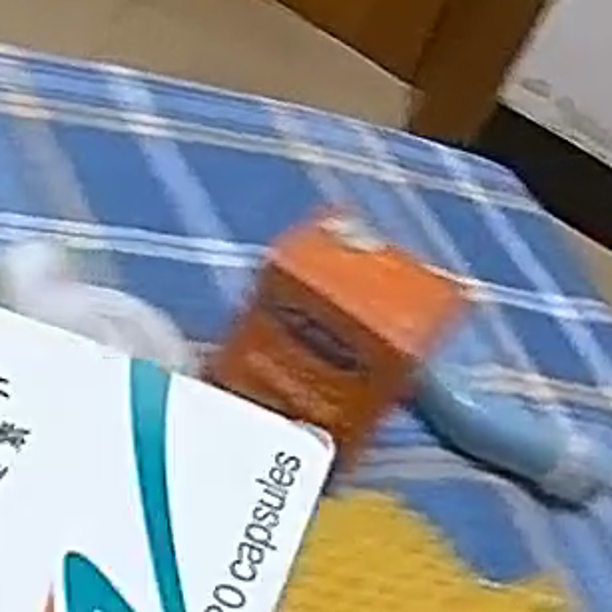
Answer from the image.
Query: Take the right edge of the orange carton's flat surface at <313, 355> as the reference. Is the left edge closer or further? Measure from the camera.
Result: further
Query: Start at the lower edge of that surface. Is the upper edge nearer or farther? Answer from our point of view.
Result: nearer
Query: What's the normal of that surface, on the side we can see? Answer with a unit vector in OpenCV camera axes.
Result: (-0.39, 0.33, -0.86)
